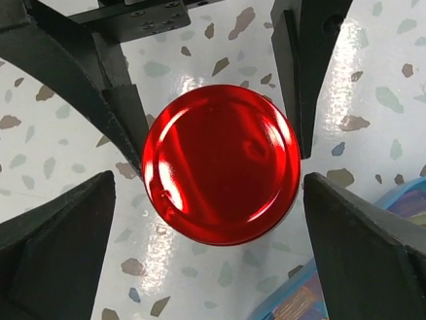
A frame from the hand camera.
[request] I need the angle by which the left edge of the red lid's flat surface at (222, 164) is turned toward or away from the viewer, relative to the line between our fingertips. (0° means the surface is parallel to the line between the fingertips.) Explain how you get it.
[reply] Normal (right, down, forward): x=-0.12, y=-0.13, z=-0.98
Line between the fingertips: x=1.00, y=0.00, z=0.00
Result: Away from the viewer by 7 deg
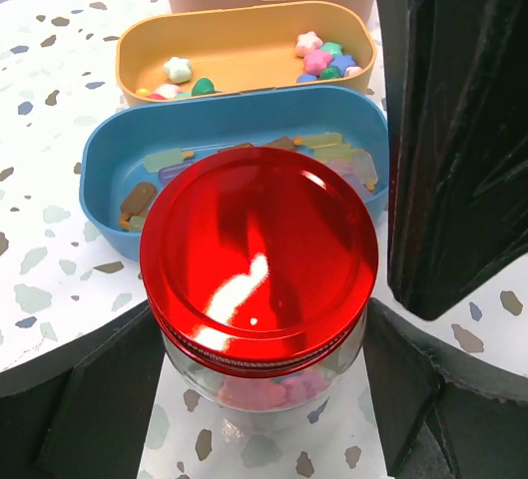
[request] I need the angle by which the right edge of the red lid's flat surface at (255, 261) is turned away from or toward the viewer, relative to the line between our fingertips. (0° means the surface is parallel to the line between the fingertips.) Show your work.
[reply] Normal (right, down, forward): x=-0.02, y=-0.46, z=-0.89
Line between the fingertips: x=1.00, y=0.00, z=-0.04
Result: Away from the viewer by 1 deg
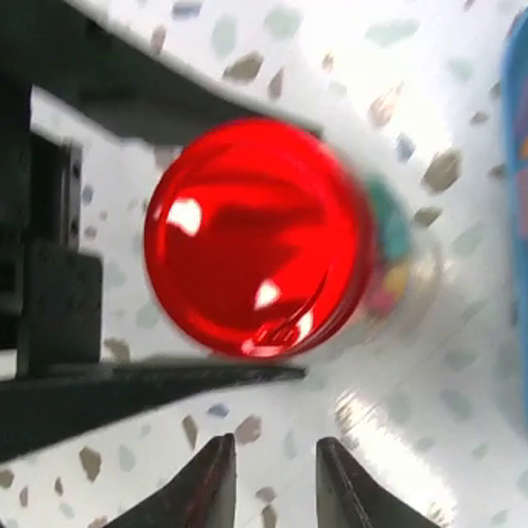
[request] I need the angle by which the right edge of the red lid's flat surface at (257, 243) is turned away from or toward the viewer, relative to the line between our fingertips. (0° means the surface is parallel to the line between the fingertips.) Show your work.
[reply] Normal (right, down, forward): x=-0.43, y=-0.06, z=-0.90
Line between the fingertips: x=1.00, y=0.00, z=-0.03
Result: Toward the viewer by 24 deg
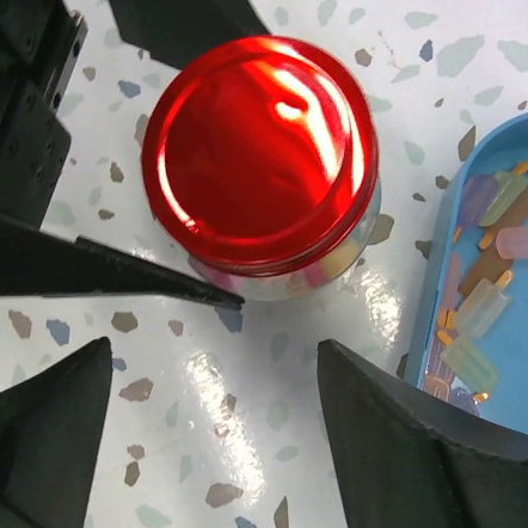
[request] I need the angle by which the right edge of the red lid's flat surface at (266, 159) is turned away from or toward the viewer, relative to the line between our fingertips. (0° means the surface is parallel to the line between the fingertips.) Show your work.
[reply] Normal (right, down, forward): x=-0.16, y=-0.15, z=-0.98
Line between the fingertips: x=1.00, y=0.00, z=0.10
Result: Toward the viewer by 14 deg
